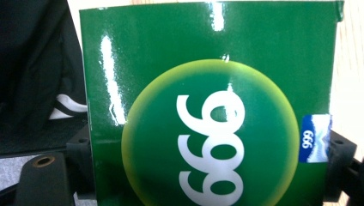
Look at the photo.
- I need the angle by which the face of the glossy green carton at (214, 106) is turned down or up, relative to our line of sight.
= 10° down
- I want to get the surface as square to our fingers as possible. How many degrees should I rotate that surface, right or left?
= turn it 1° right
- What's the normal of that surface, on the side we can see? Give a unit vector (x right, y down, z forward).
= (-0.01, 0.16, -0.99)
